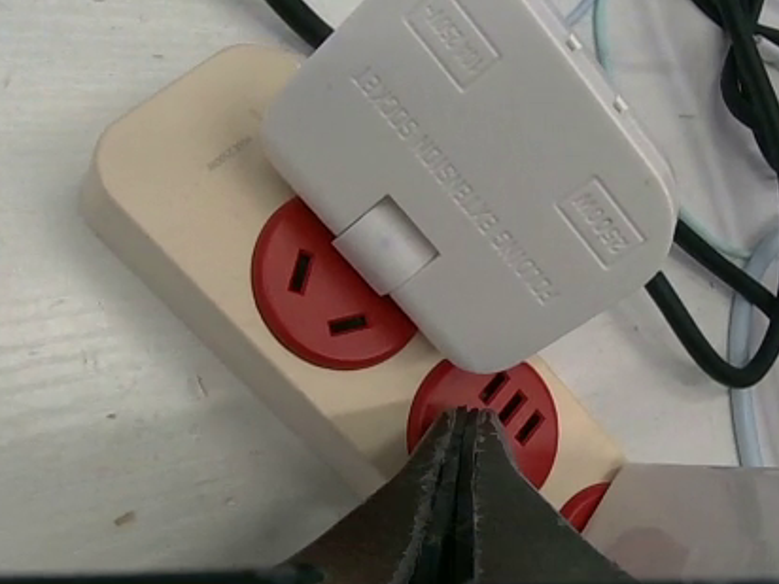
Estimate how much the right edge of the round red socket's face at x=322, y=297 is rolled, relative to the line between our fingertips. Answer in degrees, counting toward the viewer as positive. -33
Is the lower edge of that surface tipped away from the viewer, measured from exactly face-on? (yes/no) No.
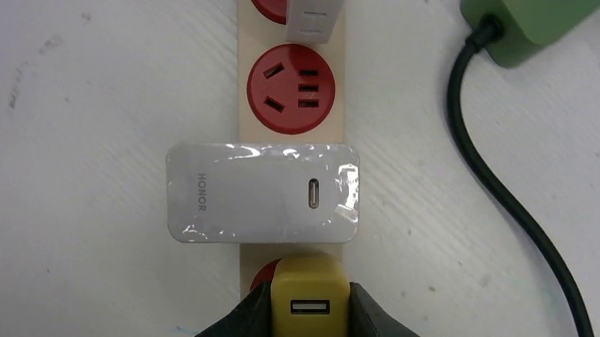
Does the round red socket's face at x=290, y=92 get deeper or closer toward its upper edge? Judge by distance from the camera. Deeper.
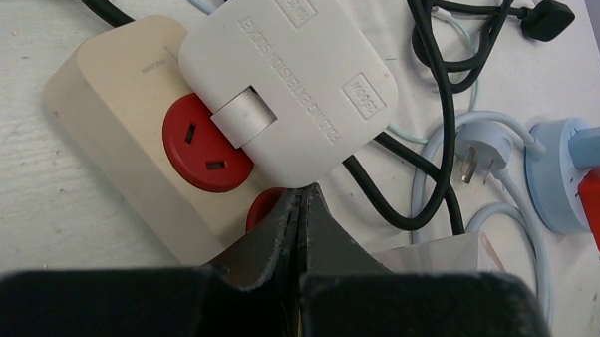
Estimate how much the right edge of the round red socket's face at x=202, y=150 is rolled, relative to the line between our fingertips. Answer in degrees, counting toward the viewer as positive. -40
